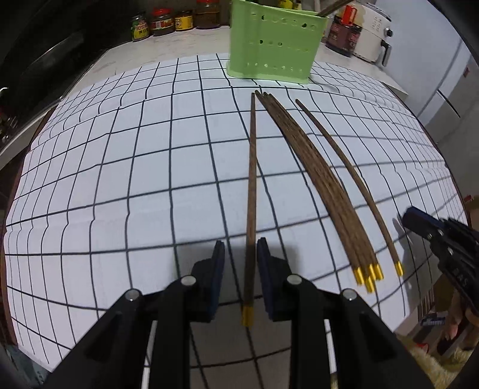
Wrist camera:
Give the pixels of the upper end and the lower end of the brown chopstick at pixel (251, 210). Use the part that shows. (252, 92) and (246, 326)
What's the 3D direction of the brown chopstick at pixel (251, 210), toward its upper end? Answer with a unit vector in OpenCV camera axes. (0.05, -0.88, 0.47)
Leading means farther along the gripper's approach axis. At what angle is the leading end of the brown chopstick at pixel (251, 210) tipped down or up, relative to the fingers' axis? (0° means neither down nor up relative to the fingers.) Up by 49 degrees.
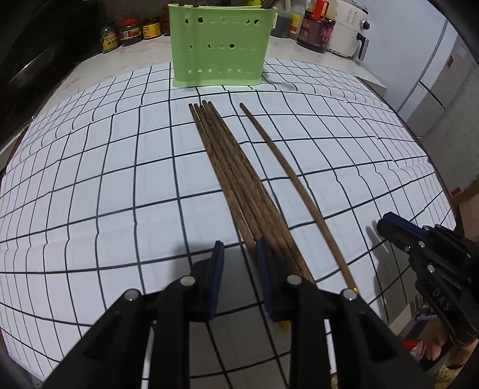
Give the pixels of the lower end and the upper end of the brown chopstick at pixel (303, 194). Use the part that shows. (354, 291) and (239, 103)
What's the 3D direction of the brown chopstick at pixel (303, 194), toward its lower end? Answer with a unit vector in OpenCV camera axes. (0.40, 0.82, -0.41)
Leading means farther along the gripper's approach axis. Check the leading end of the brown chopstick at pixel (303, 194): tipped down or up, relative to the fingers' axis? Up.
